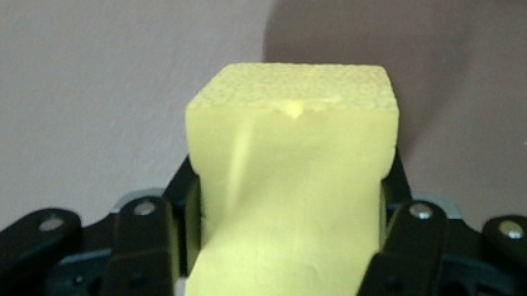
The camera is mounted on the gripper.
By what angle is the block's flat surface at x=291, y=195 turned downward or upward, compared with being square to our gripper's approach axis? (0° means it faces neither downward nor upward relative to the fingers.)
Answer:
3° down
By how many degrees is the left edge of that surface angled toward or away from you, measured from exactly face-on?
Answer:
4° away
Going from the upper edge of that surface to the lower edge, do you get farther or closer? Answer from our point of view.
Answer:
Farther
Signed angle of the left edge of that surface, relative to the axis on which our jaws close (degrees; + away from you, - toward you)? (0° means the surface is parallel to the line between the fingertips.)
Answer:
0
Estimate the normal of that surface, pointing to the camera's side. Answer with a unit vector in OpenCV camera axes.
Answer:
(-0.11, 0.42, -0.90)
